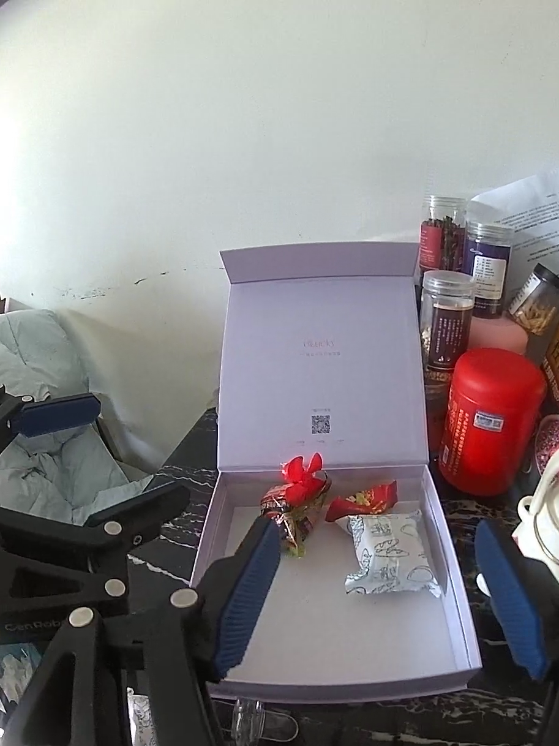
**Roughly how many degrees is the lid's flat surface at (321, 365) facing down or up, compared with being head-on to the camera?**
20° up

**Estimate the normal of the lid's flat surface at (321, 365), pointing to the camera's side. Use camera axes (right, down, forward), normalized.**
(-0.17, -0.32, -0.93)

